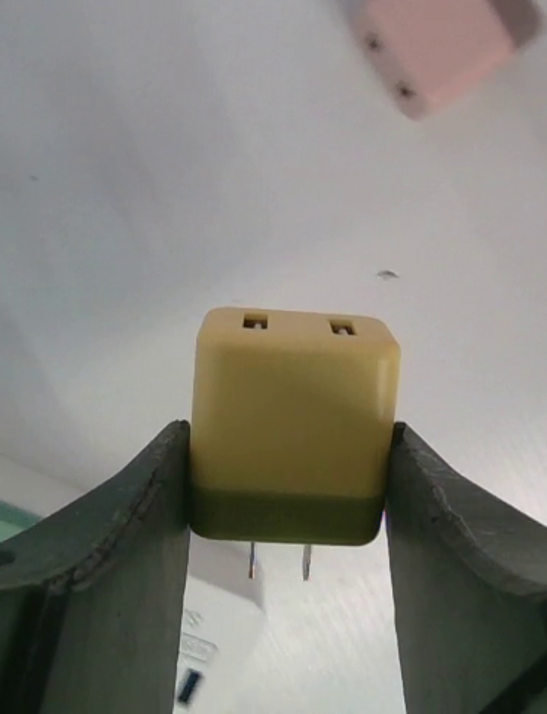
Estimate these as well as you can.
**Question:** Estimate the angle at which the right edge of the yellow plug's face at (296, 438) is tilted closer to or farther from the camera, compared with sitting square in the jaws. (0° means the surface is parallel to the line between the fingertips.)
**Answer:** Farther by 1 degree

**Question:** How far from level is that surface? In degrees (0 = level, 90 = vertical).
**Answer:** 9 degrees

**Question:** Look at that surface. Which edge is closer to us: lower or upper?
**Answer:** Upper

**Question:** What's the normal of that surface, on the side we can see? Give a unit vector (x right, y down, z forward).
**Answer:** (-0.03, 0.25, -0.97)

